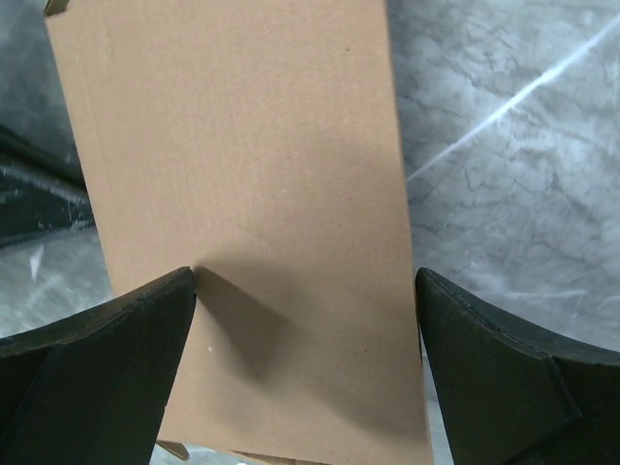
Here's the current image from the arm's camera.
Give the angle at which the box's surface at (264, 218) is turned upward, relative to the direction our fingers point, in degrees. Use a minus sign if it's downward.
37
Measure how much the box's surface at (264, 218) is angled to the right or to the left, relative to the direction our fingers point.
To the left by 20 deg
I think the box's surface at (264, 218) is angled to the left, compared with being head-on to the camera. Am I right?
Yes
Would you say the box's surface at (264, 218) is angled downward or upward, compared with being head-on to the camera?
Downward
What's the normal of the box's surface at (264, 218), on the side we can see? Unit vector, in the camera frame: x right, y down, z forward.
(-0.31, 0.22, -0.92)
